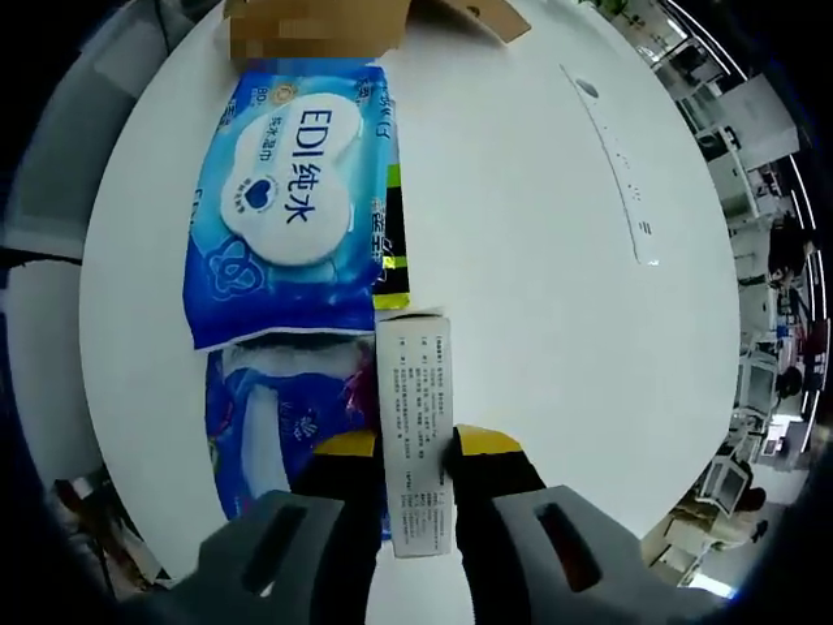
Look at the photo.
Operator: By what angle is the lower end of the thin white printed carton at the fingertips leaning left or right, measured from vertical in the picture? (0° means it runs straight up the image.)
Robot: Right by 3 degrees.
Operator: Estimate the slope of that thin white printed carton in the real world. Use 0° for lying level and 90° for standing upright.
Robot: 0 degrees.
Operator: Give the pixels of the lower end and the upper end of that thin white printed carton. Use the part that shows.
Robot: x=422, y=557 and x=409, y=315
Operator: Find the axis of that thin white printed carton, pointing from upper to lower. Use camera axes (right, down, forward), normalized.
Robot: [0.04, 1.00, -0.04]
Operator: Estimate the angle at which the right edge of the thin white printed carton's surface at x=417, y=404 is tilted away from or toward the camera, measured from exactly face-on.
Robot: Away by 4 degrees.
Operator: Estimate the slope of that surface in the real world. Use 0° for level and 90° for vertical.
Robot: 7 degrees.
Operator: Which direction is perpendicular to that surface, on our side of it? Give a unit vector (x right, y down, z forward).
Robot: [0.07, -0.06, -1.00]
